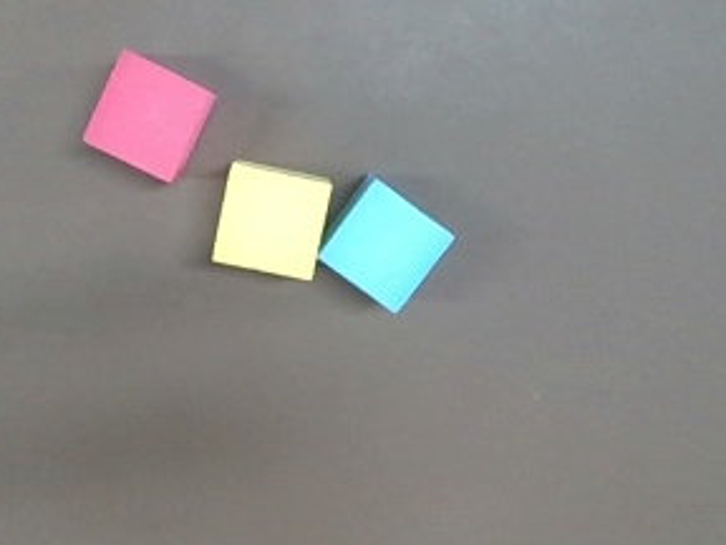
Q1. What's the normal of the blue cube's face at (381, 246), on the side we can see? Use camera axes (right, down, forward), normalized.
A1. [0.05, 0.15, -0.99]

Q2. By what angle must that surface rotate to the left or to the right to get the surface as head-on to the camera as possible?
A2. Turn it 4° left.

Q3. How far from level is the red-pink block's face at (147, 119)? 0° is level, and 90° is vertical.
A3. 1°.

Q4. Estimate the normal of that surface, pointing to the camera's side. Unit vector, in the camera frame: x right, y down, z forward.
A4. [0.06, 0.16, -0.98]

